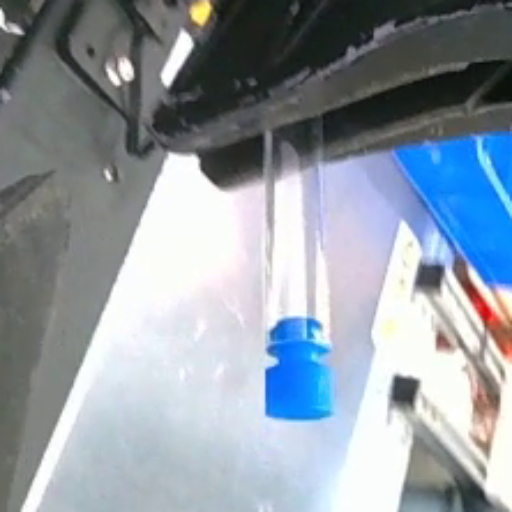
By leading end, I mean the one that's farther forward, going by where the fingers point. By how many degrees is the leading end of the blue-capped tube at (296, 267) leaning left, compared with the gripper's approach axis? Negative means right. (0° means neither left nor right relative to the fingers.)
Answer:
3
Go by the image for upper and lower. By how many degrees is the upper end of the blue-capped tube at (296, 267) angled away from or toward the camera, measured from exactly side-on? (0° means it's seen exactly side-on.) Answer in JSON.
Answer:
{"direction": "away", "degrees": 28}
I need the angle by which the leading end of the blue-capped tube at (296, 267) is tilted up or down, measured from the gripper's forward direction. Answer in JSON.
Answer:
{"direction": "up", "degrees": 1}
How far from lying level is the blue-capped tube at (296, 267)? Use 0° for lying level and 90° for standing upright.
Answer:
19°.
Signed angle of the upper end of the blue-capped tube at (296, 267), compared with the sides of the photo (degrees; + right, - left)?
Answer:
-2
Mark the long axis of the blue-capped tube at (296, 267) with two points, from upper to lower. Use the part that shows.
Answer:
(291, 121) and (300, 420)
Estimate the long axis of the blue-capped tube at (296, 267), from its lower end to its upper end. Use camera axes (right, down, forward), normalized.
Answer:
[0.00, -0.88, 0.48]
